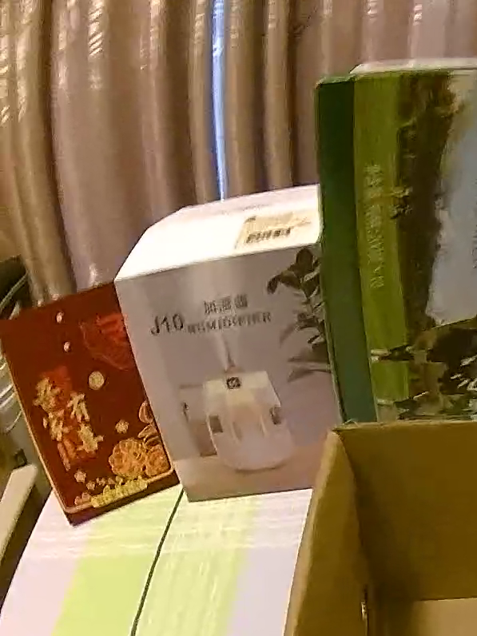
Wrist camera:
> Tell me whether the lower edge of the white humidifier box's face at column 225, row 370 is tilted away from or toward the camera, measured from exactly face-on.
away from the camera
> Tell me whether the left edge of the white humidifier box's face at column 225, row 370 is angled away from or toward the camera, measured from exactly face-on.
away from the camera
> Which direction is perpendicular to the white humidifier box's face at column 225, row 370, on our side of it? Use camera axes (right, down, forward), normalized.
x=-0.21, y=0.45, z=-0.87
